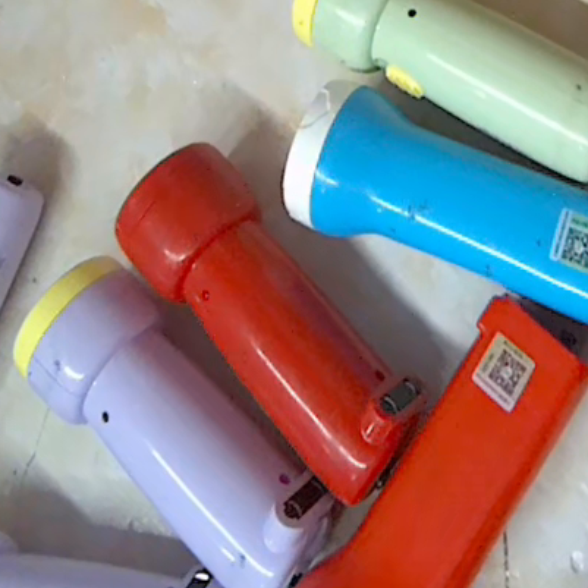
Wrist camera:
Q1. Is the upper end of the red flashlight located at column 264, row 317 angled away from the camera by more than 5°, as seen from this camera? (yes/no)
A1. yes

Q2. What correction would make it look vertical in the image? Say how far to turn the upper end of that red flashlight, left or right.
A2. turn it right by 39°

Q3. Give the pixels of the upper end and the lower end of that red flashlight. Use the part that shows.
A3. column 149, row 172 and column 387, row 471

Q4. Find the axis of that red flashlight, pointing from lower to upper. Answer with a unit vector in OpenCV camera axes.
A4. x=-0.66, y=-0.70, z=0.27

